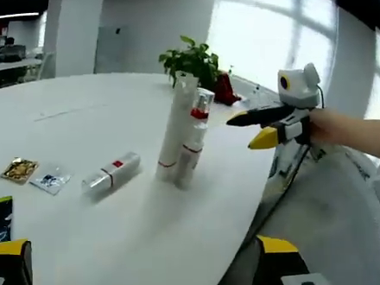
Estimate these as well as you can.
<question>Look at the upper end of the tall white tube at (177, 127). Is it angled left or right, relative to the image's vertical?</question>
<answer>right</answer>
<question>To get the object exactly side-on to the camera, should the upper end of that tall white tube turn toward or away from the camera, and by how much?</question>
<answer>turn it 21 degrees away from the camera</answer>
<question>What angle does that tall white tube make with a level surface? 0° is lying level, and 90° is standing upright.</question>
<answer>87 degrees</answer>
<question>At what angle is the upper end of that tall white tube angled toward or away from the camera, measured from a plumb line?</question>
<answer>3 degrees away from the camera</answer>
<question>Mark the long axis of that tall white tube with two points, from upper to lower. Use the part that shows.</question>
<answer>(190, 73) and (162, 180)</answer>
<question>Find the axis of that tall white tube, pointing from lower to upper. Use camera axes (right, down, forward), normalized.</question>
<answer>[0.29, -0.88, -0.38]</answer>
